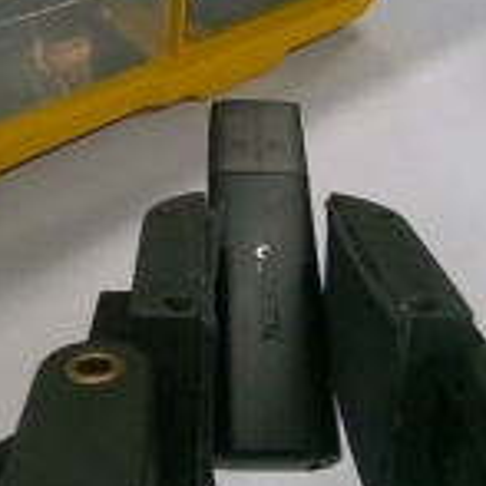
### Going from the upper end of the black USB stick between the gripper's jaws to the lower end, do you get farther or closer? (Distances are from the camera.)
closer

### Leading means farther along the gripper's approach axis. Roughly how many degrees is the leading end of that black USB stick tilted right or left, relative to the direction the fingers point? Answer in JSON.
{"direction": "right", "degrees": 1}

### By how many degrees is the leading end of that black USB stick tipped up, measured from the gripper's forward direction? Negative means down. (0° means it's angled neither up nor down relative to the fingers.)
34

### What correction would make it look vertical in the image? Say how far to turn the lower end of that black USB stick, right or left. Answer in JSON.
{"turn": "left", "degrees": 3}

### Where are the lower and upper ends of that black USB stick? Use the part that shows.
(277, 469) and (257, 98)

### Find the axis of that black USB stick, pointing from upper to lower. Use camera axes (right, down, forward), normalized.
(0.02, 0.81, -0.58)

